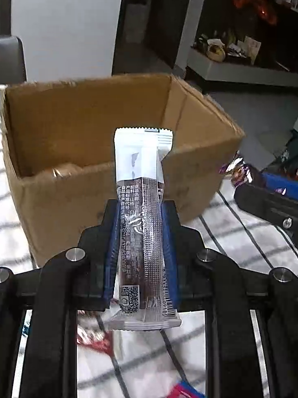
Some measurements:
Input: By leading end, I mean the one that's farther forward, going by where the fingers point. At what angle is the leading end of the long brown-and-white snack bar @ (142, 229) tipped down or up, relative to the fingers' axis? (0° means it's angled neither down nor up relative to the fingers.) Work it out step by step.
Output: Ends: upper (138, 127); lower (146, 331)
Axis, lower to upper (right, down, forward): x=-0.05, y=-0.94, z=0.35
Fingers: x=-0.04, y=-0.47, z=0.88
Result: 42° up
